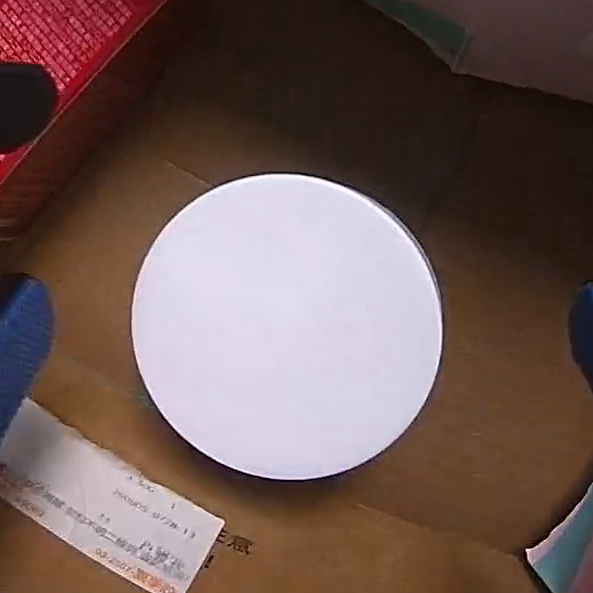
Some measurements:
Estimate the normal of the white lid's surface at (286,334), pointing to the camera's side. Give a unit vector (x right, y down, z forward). [-0.18, 0.11, -0.98]
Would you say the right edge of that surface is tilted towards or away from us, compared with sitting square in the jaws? towards
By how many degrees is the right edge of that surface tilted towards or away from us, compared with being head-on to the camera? towards by 11 degrees
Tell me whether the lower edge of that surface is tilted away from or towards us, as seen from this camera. away
